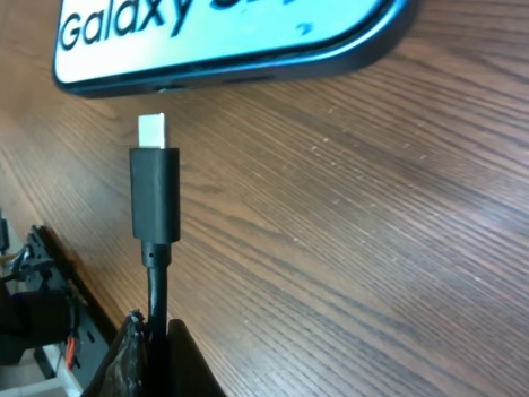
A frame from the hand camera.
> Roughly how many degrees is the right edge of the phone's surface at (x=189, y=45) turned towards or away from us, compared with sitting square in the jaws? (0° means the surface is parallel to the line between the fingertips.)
Towards us by 41 degrees.
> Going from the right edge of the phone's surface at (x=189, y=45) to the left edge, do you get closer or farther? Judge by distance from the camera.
Farther.
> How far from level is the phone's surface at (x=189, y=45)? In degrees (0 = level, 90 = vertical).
3 degrees.
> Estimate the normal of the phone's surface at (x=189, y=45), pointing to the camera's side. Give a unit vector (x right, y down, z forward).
x=-0.44, y=-0.06, z=-0.90
